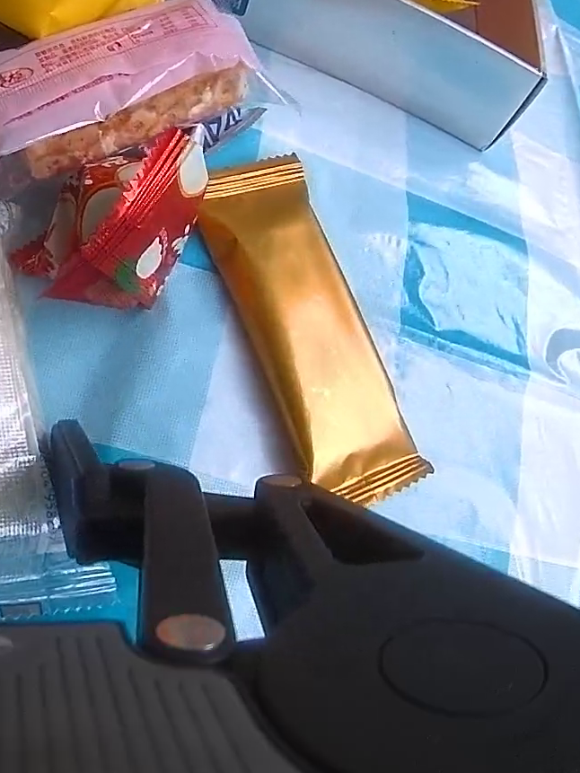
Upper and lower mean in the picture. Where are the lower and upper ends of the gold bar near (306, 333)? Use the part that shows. (376, 503) and (223, 167)
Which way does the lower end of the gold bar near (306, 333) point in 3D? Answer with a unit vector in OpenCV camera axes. [0.41, 0.91, -0.11]
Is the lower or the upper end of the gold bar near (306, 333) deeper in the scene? The upper end
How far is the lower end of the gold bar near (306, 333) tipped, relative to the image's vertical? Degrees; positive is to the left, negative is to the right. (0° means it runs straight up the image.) -25
